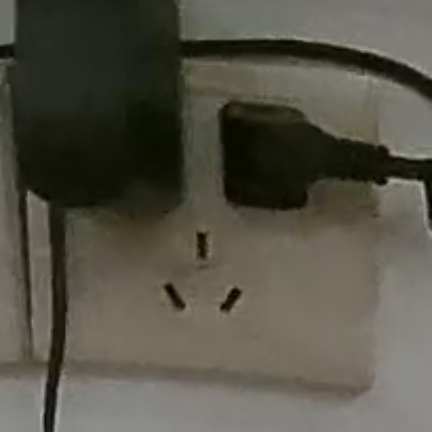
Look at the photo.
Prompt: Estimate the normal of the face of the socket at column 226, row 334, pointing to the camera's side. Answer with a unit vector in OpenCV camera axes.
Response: (-0.03, 0.01, -1.00)

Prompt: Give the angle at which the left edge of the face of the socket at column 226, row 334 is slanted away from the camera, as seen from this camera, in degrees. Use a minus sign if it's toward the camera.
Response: 2

